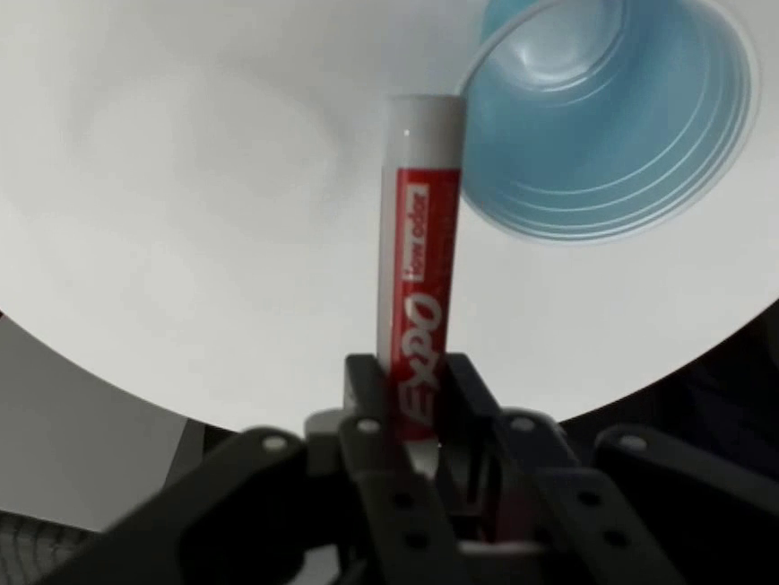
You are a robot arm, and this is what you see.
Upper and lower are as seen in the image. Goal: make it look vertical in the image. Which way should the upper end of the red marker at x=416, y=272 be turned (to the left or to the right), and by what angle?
Turn it left by 3°
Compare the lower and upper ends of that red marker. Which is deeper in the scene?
Lower
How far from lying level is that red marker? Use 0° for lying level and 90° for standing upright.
25°
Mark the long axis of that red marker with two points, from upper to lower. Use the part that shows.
x=425, y=95 and x=408, y=442
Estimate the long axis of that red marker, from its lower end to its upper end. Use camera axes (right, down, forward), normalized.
(0.03, -0.97, -0.25)
